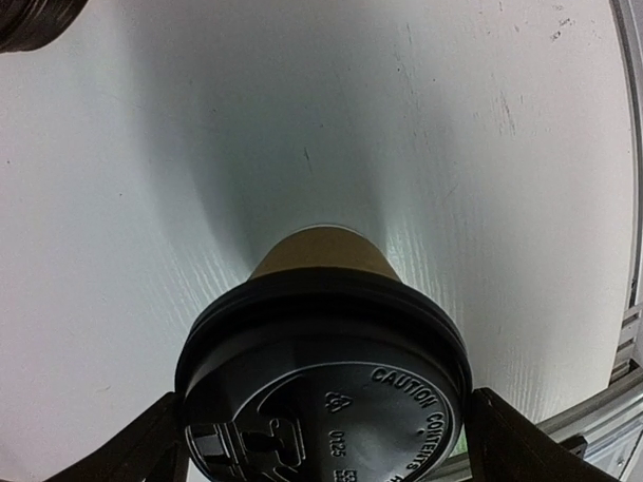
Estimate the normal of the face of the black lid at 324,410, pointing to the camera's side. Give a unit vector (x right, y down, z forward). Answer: x=0.04, y=0.28, z=-0.96
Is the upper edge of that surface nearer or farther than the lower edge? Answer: Nearer
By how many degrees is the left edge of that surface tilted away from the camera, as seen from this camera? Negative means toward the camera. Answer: -4
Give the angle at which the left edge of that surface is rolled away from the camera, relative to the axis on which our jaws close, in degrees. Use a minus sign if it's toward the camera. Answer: -3
